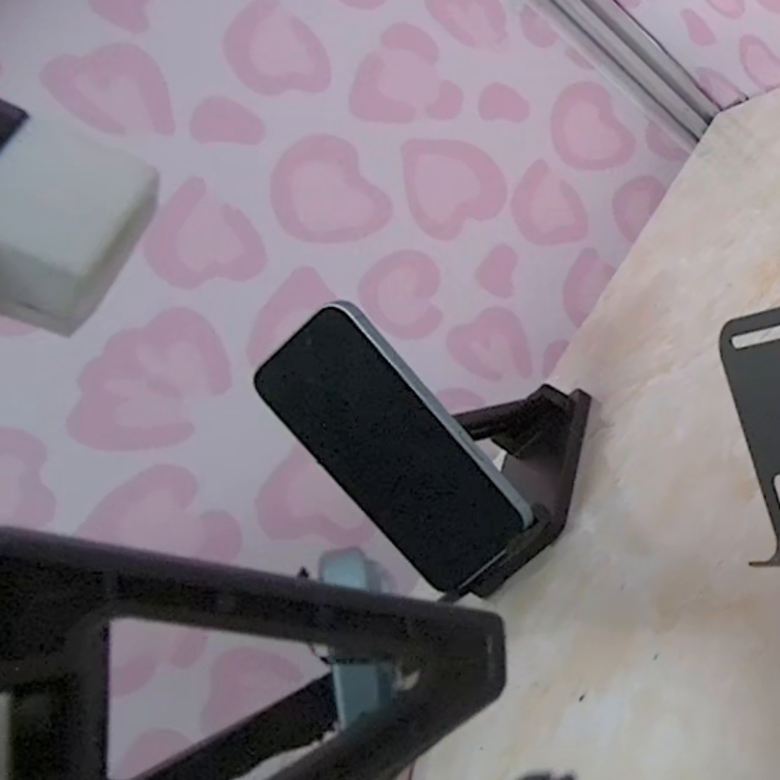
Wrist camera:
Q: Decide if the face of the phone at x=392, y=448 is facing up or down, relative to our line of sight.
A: Down
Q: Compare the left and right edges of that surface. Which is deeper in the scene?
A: Left
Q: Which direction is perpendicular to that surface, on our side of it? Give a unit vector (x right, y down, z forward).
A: x=-0.56, y=0.34, z=-0.76
